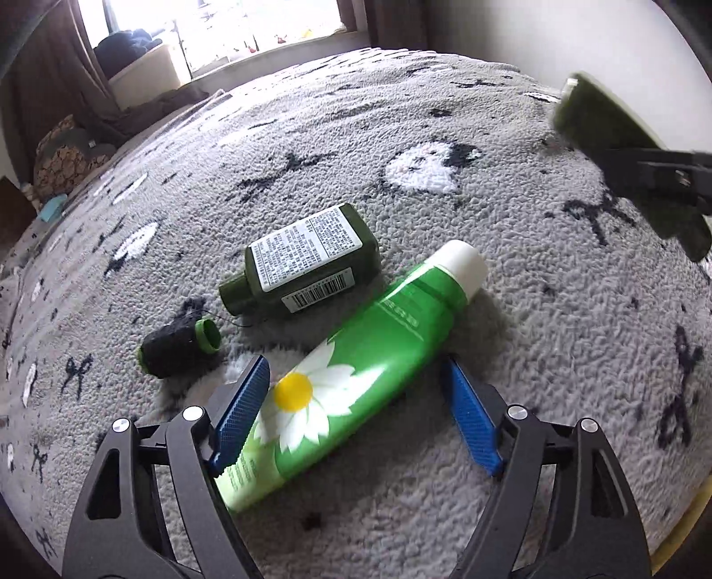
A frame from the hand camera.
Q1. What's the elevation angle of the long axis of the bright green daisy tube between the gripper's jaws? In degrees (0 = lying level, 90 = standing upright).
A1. 2°

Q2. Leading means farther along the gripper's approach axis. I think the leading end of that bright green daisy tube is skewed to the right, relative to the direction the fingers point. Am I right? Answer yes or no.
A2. yes

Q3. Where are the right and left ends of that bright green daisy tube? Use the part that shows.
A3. (471,245) and (217,496)

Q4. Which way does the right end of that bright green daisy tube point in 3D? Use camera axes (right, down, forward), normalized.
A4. (0.70, -0.67, 0.26)

